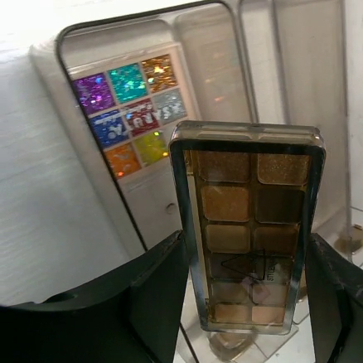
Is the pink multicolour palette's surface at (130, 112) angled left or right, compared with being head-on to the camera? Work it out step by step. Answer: Normal (right, down, forward): (0.49, 0.26, -0.83)
Result: right
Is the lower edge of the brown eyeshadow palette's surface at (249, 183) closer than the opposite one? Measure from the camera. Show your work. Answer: Normal (right, down, forward): (-0.20, 0.65, -0.73)
Result: nope
